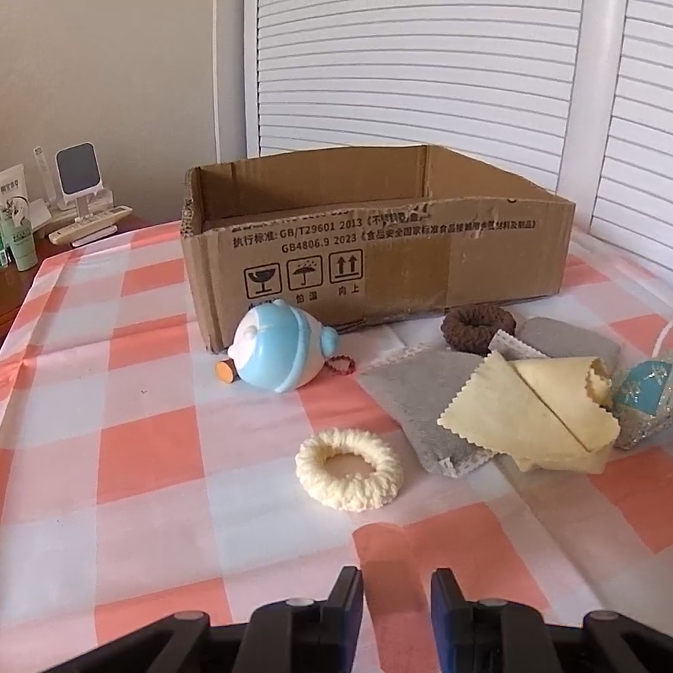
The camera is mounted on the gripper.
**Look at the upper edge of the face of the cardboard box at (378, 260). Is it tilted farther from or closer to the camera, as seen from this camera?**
closer

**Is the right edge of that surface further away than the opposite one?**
yes

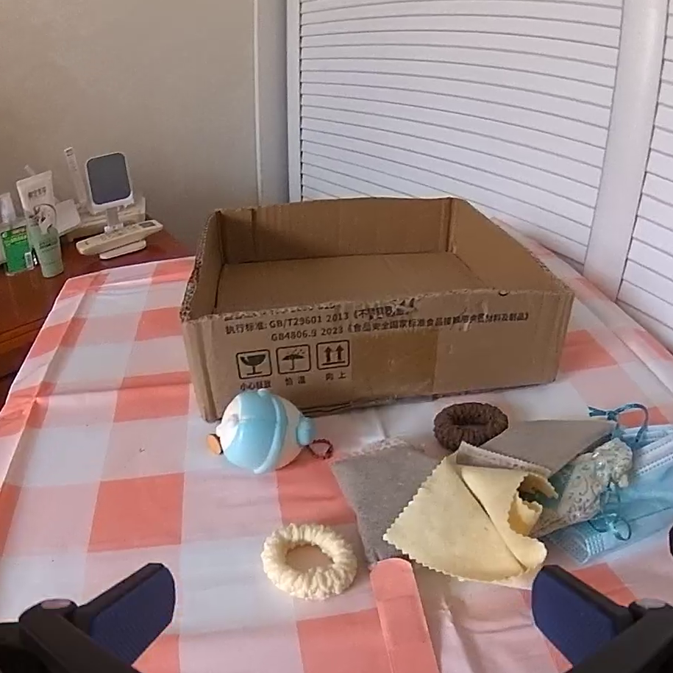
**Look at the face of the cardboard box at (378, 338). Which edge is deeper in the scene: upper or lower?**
lower

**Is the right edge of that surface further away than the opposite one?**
yes

